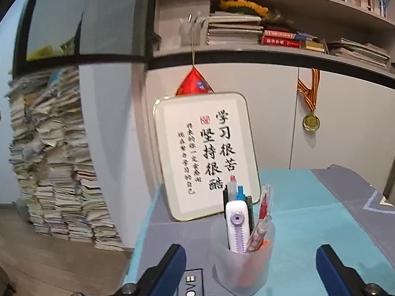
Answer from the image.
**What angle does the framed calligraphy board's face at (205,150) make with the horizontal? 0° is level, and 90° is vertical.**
65 deg

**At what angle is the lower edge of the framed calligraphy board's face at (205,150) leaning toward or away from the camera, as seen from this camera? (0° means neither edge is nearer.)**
toward by 7 deg

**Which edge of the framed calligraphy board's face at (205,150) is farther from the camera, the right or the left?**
right

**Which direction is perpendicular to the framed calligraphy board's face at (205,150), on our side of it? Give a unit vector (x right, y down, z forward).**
[0.15, -0.13, -0.98]

